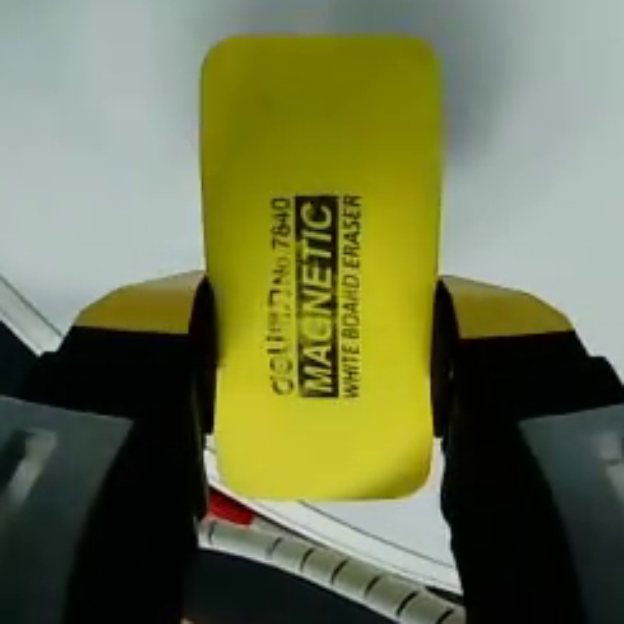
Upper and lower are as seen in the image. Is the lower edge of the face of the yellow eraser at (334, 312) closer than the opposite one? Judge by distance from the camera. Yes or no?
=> no
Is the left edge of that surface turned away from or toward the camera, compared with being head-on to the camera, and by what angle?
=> toward by 2°
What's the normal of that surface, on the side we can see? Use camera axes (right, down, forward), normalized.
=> x=-0.01, y=0.30, z=-0.95
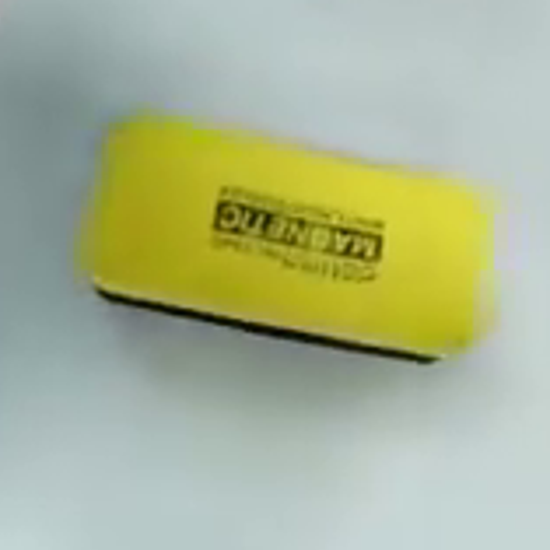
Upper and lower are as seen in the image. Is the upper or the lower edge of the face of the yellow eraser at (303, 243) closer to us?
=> lower
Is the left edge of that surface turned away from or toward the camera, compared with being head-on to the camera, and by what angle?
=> toward by 10°
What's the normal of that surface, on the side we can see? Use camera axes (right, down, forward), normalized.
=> x=0.13, y=-0.22, z=-0.97
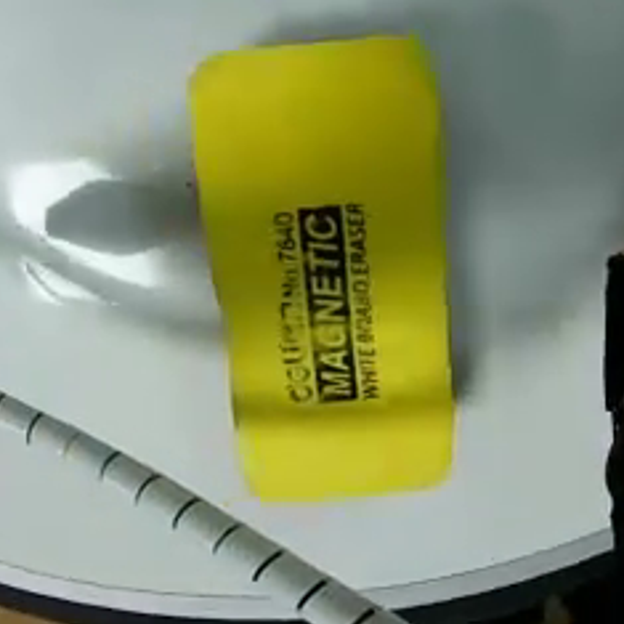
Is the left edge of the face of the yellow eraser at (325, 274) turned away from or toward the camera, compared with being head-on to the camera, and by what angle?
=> away by 1°
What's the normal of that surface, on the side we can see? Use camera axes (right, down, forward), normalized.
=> x=-0.04, y=0.39, z=-0.92
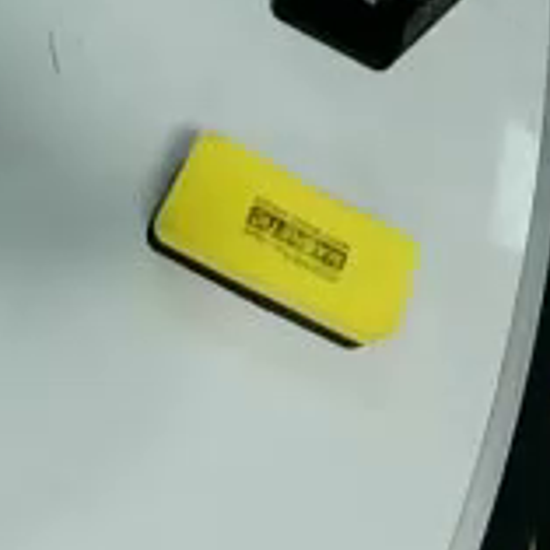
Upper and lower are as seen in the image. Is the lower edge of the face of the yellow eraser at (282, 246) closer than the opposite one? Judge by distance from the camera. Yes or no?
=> yes
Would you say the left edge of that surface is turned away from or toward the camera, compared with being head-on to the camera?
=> toward
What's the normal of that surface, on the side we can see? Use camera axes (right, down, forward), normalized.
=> x=0.35, y=-0.18, z=-0.92
